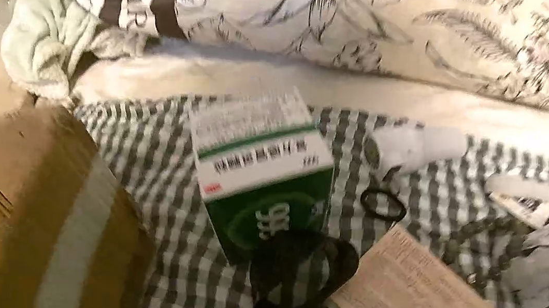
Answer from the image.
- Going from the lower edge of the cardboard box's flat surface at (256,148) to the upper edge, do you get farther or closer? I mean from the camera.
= farther
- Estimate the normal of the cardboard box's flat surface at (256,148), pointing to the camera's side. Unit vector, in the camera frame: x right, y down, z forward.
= x=-0.02, y=-0.65, z=-0.76
